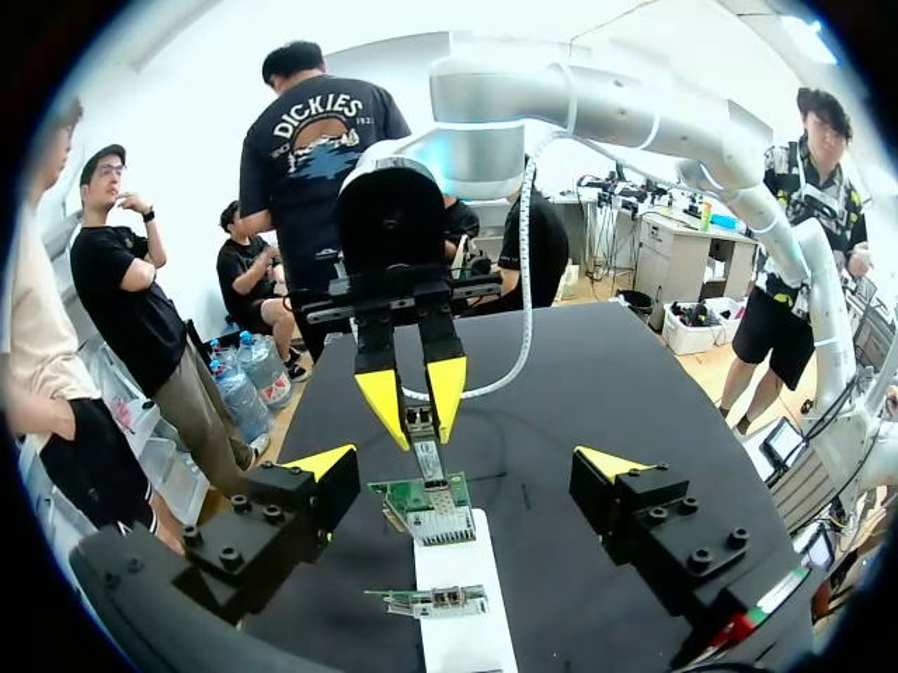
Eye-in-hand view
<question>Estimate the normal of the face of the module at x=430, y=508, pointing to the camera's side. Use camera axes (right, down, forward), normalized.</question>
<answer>(0.10, 0.50, -0.86)</answer>
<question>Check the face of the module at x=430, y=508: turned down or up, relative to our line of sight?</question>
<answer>Down.</answer>
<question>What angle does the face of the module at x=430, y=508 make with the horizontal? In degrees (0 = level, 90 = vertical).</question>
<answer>87 degrees.</answer>
